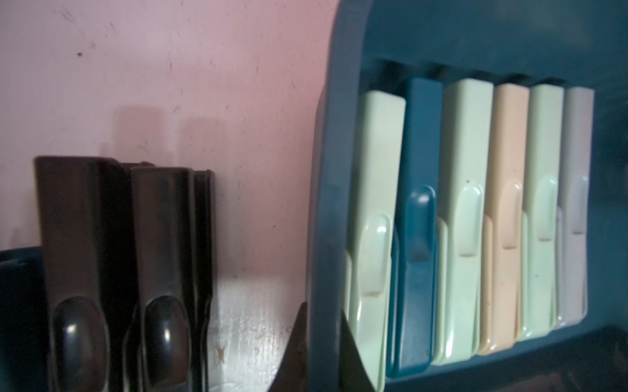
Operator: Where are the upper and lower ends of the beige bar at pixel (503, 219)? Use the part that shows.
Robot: (511, 82) and (495, 361)
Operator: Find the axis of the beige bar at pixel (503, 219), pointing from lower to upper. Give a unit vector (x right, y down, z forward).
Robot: (0.03, -1.00, -0.05)
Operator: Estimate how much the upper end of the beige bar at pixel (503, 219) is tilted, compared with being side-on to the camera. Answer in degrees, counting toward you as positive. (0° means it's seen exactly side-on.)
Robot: 6
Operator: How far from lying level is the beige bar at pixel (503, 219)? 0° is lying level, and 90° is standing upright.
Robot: 0 degrees
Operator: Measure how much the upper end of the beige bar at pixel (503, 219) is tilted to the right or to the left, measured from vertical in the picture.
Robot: 3 degrees right
